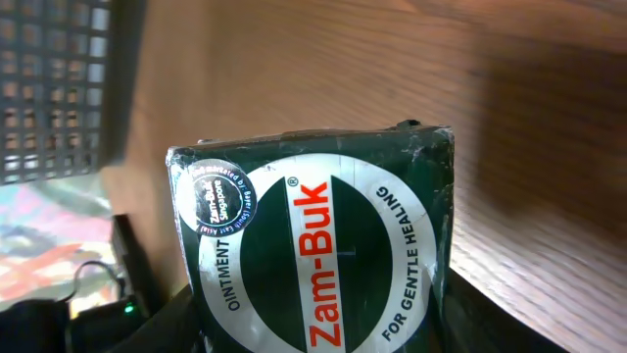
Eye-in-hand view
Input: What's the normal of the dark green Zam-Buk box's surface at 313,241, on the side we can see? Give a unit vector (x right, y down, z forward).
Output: x=0.02, y=0.22, z=-0.98
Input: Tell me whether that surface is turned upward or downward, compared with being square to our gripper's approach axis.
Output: Up.
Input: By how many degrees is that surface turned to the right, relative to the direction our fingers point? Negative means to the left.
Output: 1
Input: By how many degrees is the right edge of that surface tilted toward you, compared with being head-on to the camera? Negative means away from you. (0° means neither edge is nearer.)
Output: -1
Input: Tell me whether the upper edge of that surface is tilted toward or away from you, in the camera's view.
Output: Toward.
